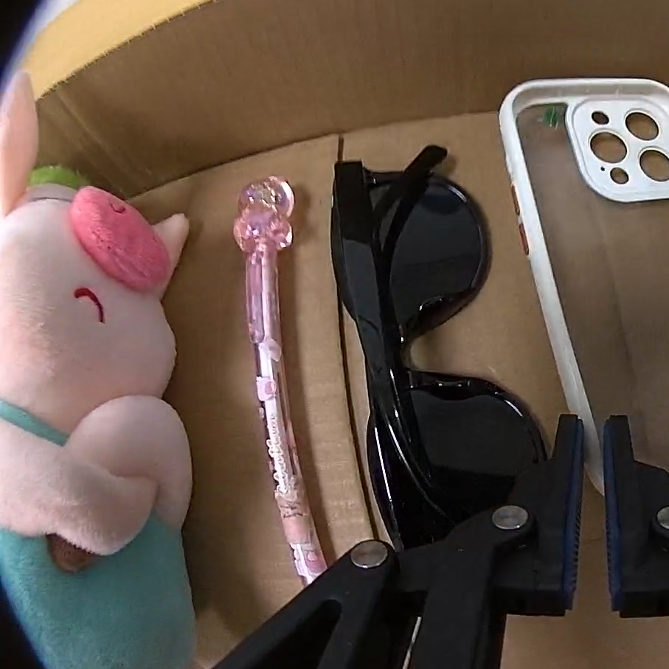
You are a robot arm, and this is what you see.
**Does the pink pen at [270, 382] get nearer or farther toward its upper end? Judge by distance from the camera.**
farther

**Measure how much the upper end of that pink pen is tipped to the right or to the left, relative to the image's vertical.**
to the left by 7 deg

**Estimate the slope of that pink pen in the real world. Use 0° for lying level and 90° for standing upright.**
4 deg

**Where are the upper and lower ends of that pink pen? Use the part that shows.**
[266, 176] and [317, 582]

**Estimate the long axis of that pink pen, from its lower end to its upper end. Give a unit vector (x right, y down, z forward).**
(-0.11, -0.97, 0.21)

